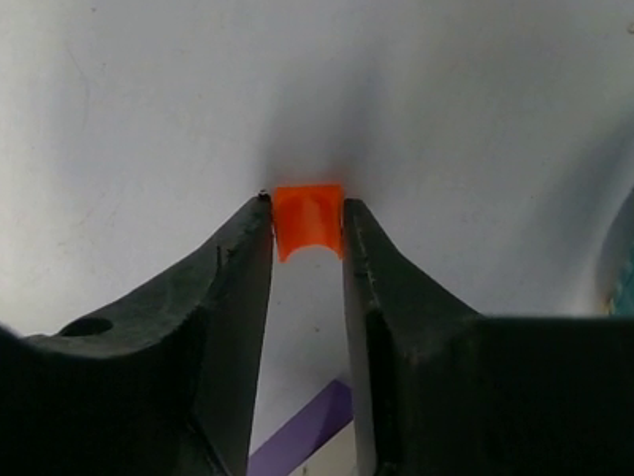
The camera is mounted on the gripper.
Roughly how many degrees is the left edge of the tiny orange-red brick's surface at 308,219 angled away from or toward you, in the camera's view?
away by 4°

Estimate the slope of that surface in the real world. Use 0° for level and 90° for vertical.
10°

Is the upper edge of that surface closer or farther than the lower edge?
closer

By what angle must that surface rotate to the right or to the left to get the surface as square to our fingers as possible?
turn it right by 2°

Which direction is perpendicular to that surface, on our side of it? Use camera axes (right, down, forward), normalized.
x=-0.05, y=0.45, z=-0.89

